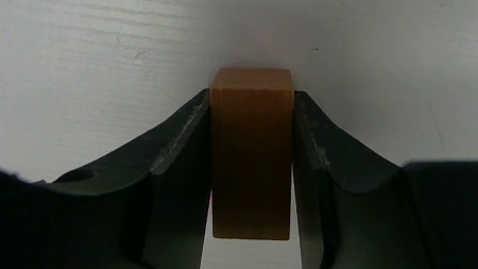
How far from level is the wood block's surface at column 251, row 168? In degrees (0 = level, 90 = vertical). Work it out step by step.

Normal (right, down, forward): x=-0.10, y=0.39, z=-0.92
Up: x=-0.05, y=0.55, z=-0.83
Result: 11 degrees

